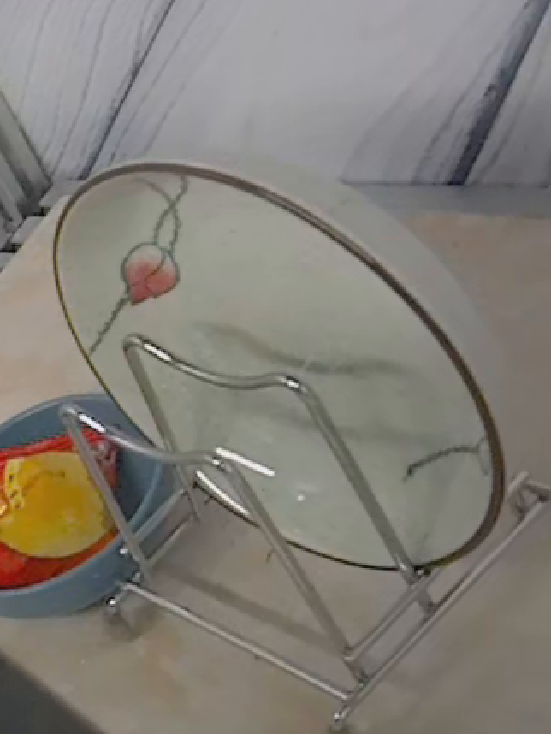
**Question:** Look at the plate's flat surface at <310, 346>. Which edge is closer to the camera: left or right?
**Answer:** Right

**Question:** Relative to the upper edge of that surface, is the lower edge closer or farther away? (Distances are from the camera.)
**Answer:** Farther away

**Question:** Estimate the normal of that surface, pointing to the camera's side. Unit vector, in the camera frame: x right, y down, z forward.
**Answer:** x=-0.61, y=0.60, z=-0.52

